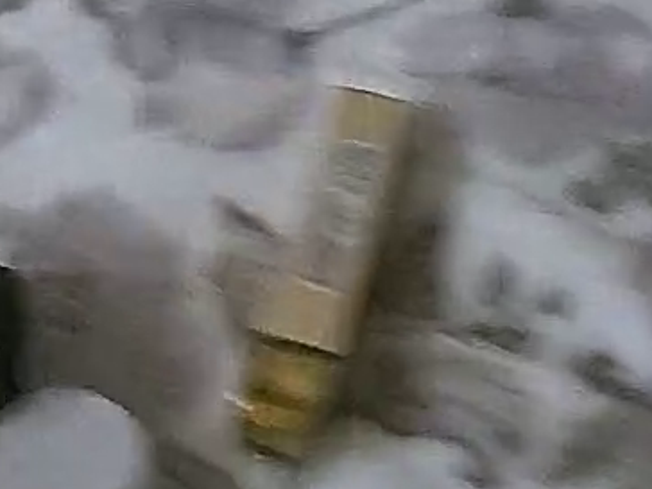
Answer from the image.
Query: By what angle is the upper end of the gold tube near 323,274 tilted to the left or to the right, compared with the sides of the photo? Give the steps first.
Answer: Ends: upper 381,90; lower 260,457
Result: 18 degrees right
